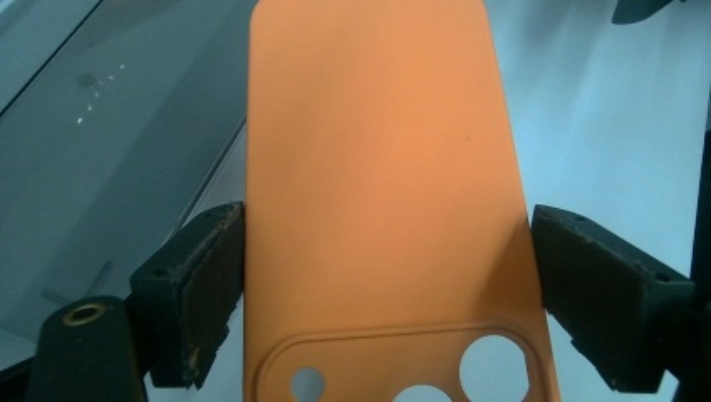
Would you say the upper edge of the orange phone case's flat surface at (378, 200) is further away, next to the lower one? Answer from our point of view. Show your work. Normal (right, down, forward): (0.00, -0.29, -0.96)
Result: yes
